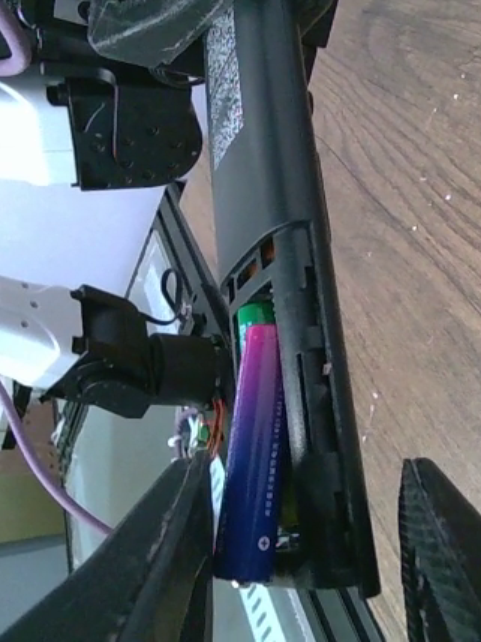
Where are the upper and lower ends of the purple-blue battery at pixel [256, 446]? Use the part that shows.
[266, 324] and [244, 583]
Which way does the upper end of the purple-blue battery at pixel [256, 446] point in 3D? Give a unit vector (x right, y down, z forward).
(0.10, -0.92, 0.37)
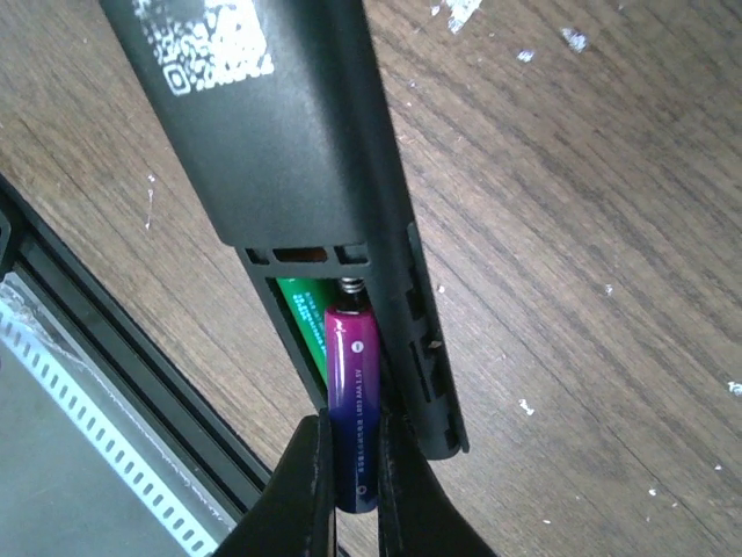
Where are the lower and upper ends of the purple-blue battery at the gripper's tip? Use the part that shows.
[356, 512] and [352, 304]
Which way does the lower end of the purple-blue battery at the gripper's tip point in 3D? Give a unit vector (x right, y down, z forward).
(0.01, 0.97, 0.23)
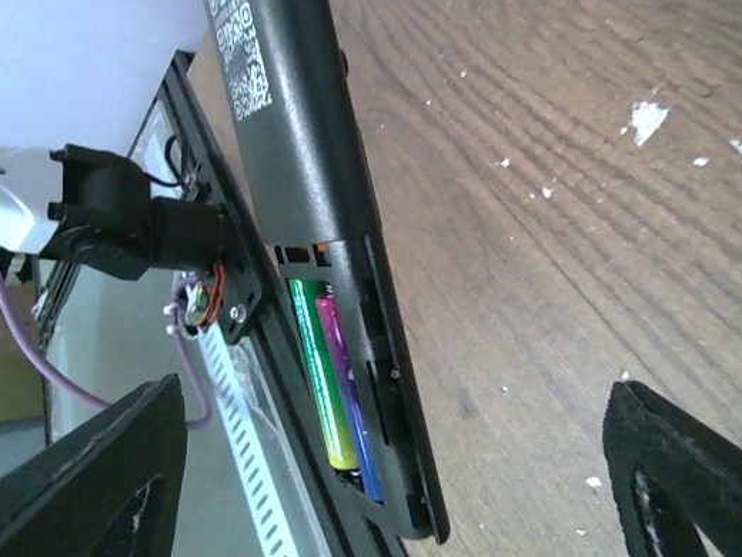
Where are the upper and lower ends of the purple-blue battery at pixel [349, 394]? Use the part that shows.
[323, 295] and [377, 503]
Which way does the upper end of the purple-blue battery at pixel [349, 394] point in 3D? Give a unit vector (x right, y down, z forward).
(-0.24, -0.96, -0.14)
